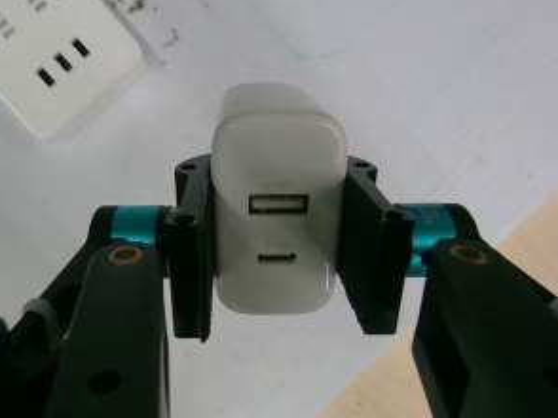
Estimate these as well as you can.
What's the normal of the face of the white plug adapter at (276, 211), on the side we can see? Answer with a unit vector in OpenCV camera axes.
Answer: x=0.12, y=0.33, z=-0.94
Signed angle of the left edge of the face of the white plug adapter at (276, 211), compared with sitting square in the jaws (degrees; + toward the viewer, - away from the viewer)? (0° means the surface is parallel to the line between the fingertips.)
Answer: 1
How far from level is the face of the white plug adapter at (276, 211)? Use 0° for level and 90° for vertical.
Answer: 16 degrees.
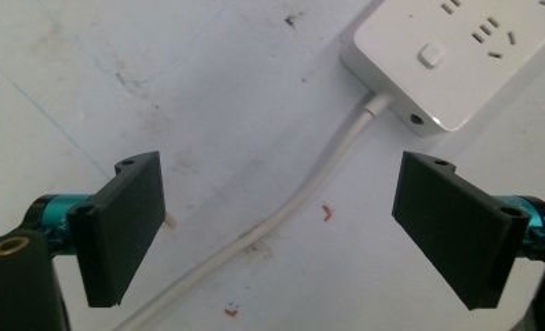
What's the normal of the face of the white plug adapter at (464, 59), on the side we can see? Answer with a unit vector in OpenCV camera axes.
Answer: x=0.04, y=0.00, z=-1.00
